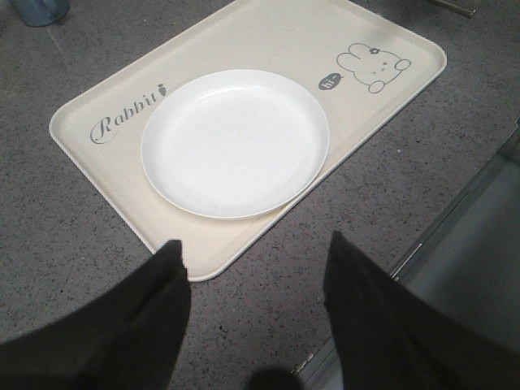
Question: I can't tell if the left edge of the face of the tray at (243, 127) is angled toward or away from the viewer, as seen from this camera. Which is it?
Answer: Away from the viewer

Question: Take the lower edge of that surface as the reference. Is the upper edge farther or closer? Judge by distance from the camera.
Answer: Farther

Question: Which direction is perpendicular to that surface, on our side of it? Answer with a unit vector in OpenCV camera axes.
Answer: x=-0.08, y=-0.52, z=-0.85

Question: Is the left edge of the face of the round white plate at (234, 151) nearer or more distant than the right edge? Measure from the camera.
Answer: More distant

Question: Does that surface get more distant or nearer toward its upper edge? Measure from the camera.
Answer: More distant

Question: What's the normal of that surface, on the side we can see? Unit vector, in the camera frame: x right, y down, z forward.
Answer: x=-0.07, y=-0.49, z=-0.87

